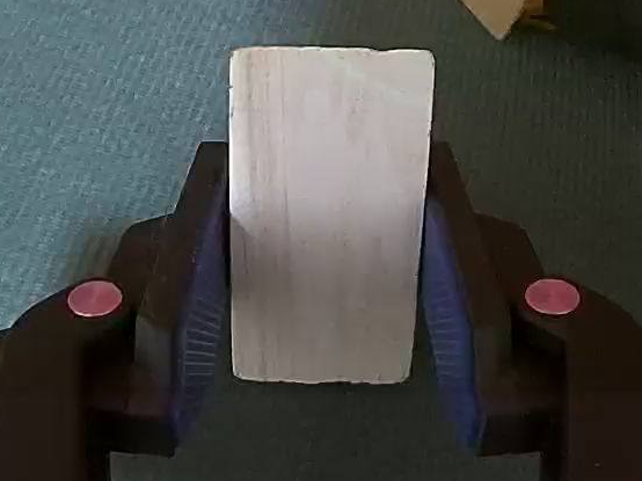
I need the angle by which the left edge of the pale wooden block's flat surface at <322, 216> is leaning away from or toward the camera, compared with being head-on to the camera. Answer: Away by 1 deg.
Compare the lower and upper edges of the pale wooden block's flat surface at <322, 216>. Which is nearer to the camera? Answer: Upper.
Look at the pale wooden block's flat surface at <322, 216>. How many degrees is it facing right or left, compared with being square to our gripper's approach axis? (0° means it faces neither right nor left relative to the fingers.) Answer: Left by 1 deg.
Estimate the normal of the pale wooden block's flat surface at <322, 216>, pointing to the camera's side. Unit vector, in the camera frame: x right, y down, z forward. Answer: [-0.02, 0.42, -0.91]
